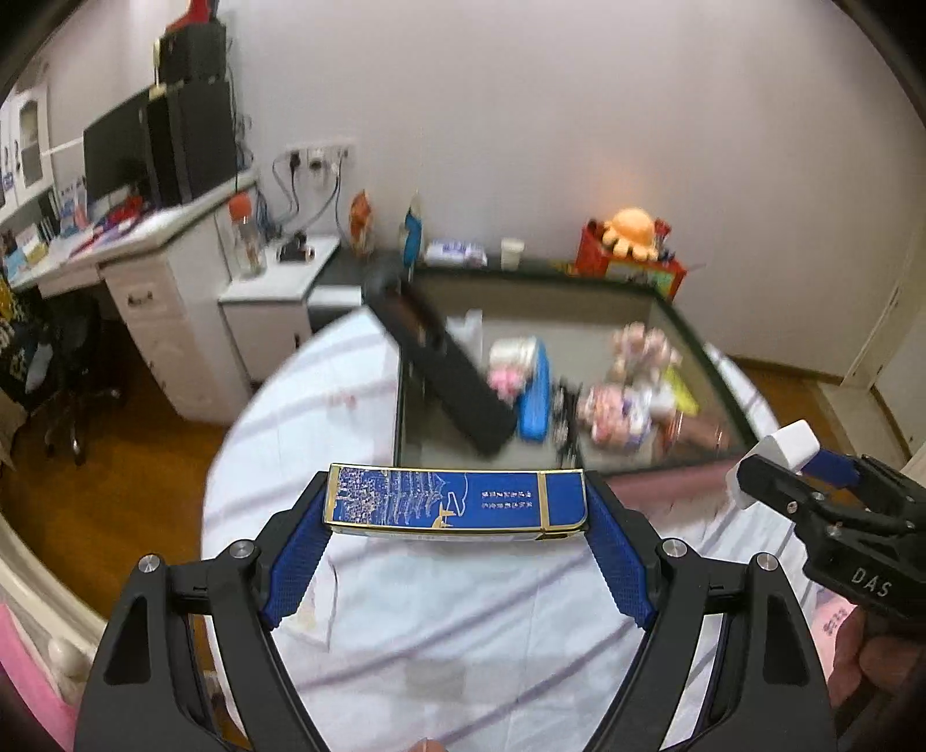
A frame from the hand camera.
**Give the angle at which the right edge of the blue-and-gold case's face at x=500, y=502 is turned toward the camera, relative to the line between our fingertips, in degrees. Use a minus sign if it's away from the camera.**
-1

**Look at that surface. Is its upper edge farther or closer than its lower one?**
Farther.

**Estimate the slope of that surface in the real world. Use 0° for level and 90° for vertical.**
11°.

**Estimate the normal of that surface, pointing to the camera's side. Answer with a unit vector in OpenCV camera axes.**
(0.05, -0.55, -0.84)

